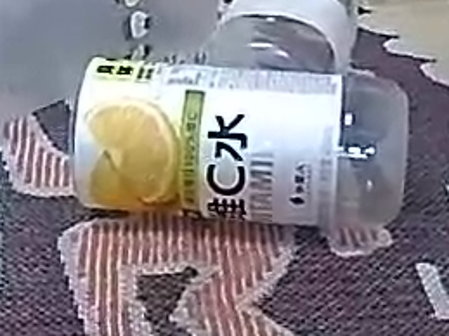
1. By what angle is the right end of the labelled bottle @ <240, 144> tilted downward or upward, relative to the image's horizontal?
3° down.
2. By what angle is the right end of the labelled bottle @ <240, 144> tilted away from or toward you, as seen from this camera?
4° toward.
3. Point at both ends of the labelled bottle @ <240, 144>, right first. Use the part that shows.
<408, 152> and <73, 134>
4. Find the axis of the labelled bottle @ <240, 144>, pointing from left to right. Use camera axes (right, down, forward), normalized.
x=0.99, y=0.05, z=-0.09
